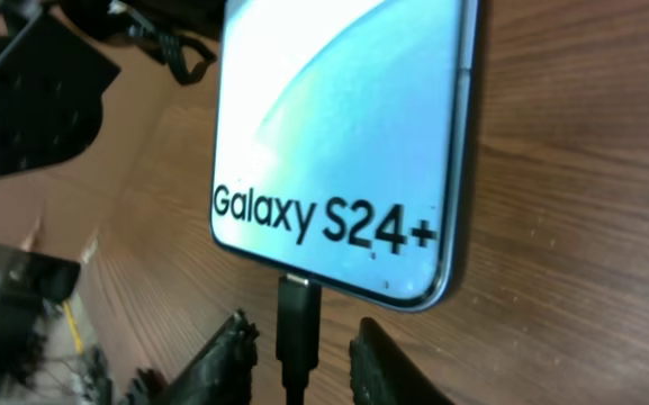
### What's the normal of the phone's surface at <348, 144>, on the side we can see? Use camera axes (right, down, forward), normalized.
x=-0.66, y=-0.05, z=-0.75

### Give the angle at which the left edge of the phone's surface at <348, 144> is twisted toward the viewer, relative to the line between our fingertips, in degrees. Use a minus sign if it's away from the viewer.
-43

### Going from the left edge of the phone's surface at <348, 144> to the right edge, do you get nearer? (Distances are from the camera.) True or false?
True.

